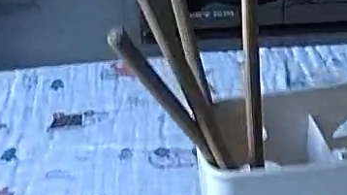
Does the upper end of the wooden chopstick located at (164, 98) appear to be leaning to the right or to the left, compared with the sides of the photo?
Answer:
Left
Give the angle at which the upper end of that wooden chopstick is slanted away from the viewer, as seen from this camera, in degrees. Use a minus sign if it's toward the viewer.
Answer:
-47
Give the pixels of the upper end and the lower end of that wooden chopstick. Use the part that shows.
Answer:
(111, 29) and (219, 165)
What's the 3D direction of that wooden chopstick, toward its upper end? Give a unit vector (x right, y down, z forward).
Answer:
(-0.43, -0.54, -0.73)
